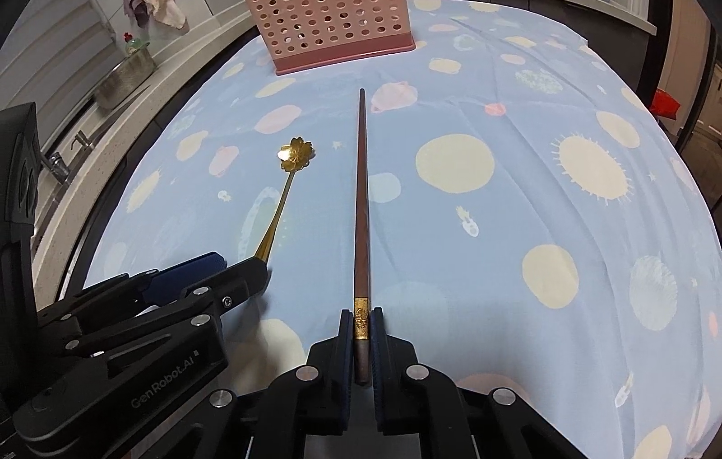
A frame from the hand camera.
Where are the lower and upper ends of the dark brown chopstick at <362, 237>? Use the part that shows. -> <361, 386> and <362, 88>
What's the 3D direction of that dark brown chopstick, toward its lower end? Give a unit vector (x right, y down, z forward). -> (0.00, 0.80, -0.59)
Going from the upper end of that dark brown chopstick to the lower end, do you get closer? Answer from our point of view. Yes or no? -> Yes
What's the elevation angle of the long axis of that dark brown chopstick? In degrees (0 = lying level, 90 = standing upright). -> 3°
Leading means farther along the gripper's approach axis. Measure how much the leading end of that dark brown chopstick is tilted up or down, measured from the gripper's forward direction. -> Up by 43°
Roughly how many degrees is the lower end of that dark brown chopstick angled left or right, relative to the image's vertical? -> 0°
